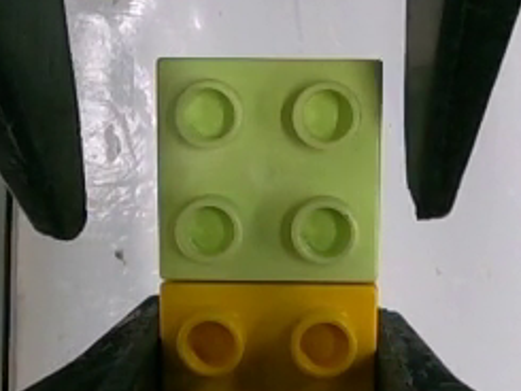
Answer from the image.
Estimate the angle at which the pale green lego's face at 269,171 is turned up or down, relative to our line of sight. Down by 3 deg
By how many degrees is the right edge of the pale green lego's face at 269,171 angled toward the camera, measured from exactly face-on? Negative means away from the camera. 2
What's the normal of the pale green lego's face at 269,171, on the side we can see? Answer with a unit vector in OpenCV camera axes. [-0.04, 0.08, -1.00]
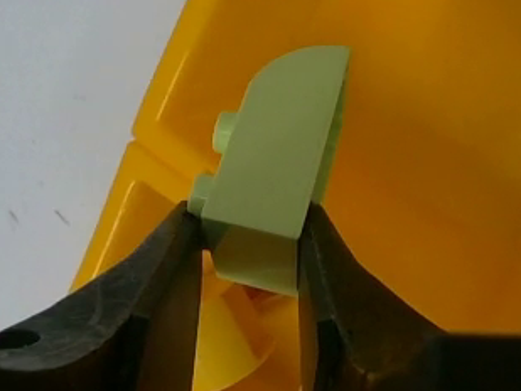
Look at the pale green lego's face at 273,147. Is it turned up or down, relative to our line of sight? Up
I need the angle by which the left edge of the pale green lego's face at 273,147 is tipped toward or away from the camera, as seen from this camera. Away from the camera by 6 deg
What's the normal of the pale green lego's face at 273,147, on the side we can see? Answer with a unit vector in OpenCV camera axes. [-0.11, -0.42, -0.90]
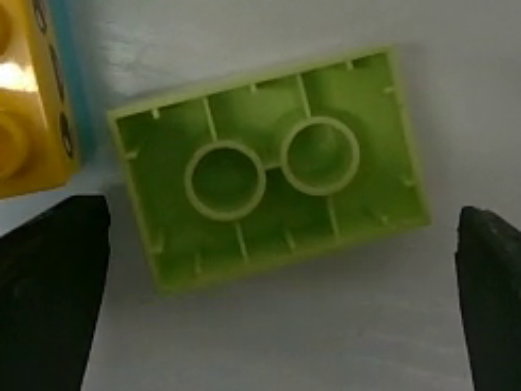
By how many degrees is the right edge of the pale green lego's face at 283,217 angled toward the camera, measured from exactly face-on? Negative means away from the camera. -5
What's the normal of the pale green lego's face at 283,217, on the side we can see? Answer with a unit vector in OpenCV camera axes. [0.06, 0.16, -0.98]
